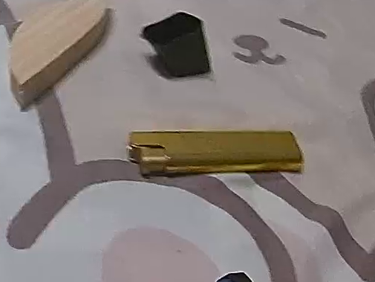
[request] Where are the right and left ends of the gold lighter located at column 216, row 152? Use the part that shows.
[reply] column 303, row 152 and column 128, row 153
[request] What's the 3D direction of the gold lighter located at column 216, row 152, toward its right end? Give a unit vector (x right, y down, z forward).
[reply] [0.95, 0.00, 0.30]
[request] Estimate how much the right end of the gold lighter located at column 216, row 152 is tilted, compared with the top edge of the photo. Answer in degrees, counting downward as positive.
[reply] 0
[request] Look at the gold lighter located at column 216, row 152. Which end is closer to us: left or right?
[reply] left
